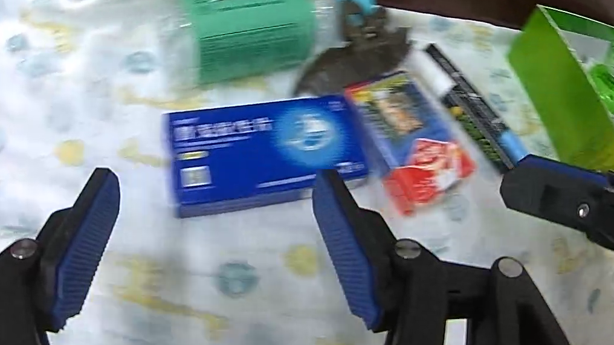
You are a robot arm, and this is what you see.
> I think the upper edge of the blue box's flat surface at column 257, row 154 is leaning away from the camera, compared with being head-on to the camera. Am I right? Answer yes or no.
Yes.
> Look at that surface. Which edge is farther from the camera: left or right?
Right.
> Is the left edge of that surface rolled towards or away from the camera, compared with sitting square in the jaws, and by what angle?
Towards by 3 degrees.
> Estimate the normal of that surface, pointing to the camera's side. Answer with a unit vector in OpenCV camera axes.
x=0.26, y=-0.42, z=-0.87
